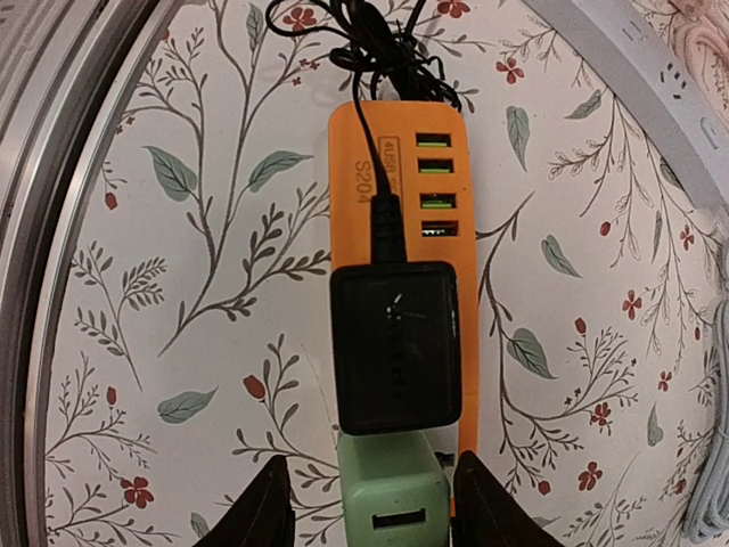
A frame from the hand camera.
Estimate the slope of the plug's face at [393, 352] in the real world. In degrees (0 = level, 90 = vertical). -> 3°
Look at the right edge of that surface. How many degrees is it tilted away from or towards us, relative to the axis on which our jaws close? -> away by 2°
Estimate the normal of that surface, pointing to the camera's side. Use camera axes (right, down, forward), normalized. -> [0.03, -0.02, -1.00]
